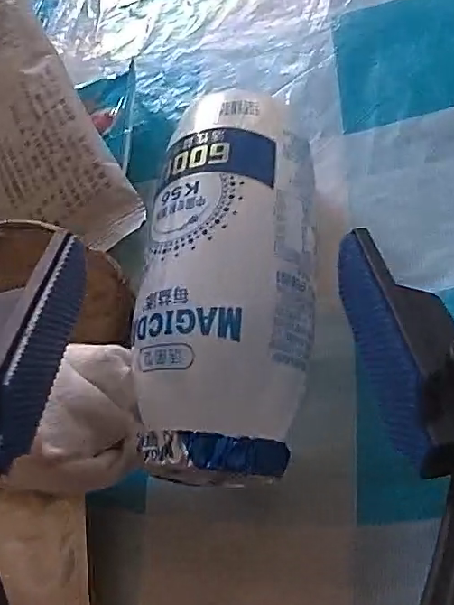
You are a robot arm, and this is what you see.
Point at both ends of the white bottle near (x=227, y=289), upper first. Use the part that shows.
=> (x=242, y=91) and (x=209, y=484)
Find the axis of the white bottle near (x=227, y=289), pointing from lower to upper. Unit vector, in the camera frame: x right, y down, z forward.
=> [0.08, -0.94, 0.34]
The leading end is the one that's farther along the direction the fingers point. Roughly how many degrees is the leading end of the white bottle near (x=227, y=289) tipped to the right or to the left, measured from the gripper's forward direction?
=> 6° right.
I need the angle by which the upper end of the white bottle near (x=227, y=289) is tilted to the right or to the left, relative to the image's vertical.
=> 5° right.
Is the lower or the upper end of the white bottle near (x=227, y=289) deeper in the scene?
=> Upper.
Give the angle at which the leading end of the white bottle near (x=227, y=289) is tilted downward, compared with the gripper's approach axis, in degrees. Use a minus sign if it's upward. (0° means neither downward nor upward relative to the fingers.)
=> -35
